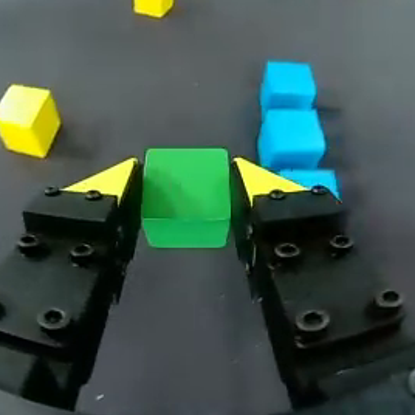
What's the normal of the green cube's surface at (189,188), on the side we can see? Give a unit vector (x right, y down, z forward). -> x=0.02, y=-0.43, z=-0.90
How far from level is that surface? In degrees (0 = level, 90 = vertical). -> 3 degrees
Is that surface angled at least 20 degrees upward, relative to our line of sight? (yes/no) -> yes
